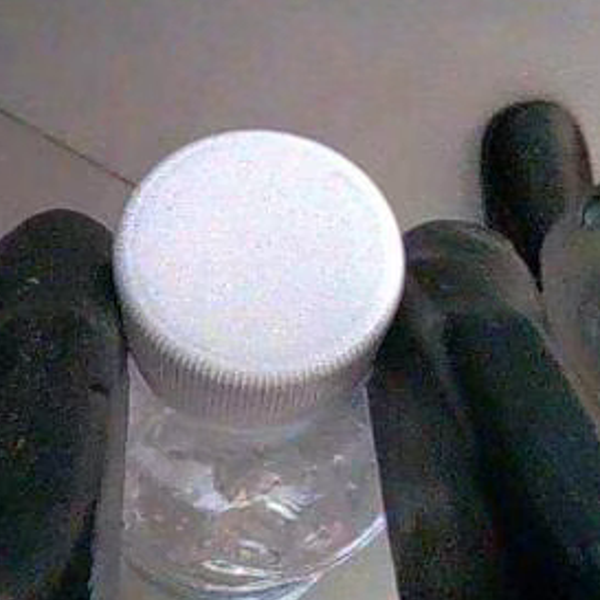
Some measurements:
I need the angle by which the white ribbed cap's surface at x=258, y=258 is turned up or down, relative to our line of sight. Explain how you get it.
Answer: Normal (right, down, forward): x=0.12, y=-0.40, z=-0.91
Result: Up by 27°
